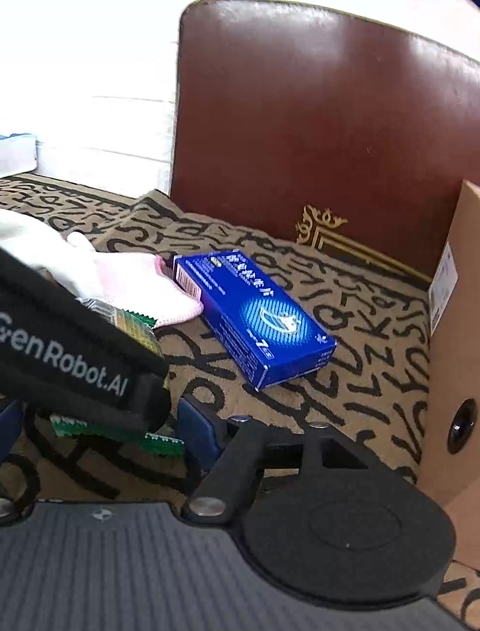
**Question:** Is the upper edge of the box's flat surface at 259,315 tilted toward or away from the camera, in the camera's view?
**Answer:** away from the camera

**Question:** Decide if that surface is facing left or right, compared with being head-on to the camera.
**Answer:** right

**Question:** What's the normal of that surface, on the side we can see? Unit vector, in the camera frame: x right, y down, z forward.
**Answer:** (0.22, -0.78, -0.58)

